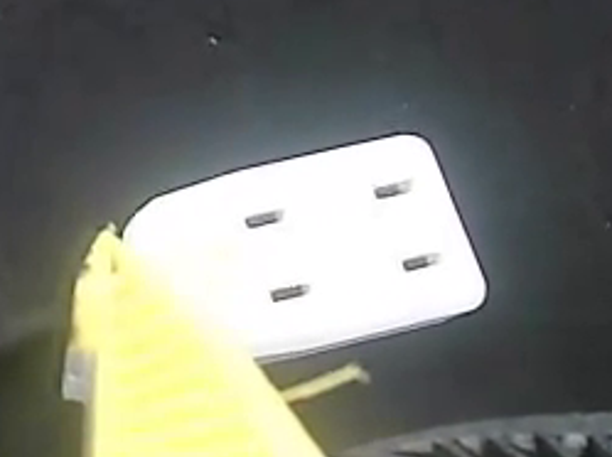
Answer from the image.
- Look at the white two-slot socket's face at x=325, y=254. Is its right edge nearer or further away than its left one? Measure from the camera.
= further away
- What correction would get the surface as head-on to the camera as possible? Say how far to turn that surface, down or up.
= turn it 16 degrees down
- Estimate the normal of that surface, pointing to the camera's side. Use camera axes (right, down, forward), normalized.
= x=0.34, y=-0.28, z=-0.90
